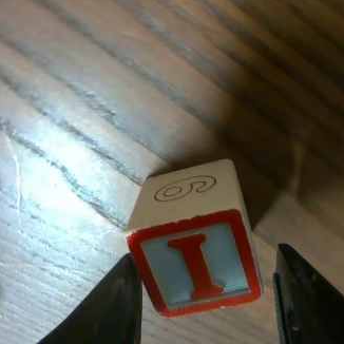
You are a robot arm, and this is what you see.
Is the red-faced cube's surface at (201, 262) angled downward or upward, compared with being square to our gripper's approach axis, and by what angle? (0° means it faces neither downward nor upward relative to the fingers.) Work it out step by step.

Normal (right, down, forward): [-0.06, 0.39, -0.92]
Fingers: [0.08, -0.47, 0.88]
Result: 5 degrees upward

